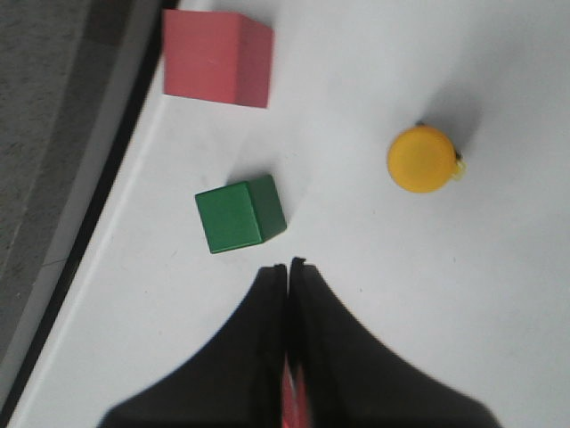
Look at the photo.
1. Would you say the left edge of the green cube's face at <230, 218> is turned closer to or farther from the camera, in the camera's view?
Farther.
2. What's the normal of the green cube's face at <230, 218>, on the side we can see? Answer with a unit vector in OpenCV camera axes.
x=-0.37, y=0.19, z=-0.91
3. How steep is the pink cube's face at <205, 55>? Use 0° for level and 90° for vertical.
2°.
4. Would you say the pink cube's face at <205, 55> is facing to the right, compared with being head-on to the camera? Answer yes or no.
No.
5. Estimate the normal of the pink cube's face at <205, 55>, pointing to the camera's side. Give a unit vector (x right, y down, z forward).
x=-0.38, y=0.22, z=-0.90
